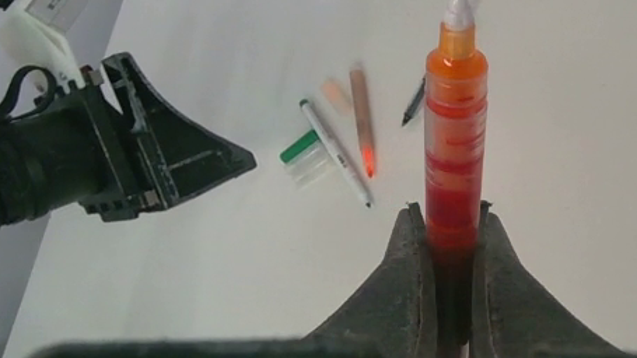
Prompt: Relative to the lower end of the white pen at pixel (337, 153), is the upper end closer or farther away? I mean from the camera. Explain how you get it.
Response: Ends: upper (301, 100); lower (371, 205)
Axis, lower to upper (right, down, forward): x=-0.43, y=-0.70, z=0.57
Result: Farther away

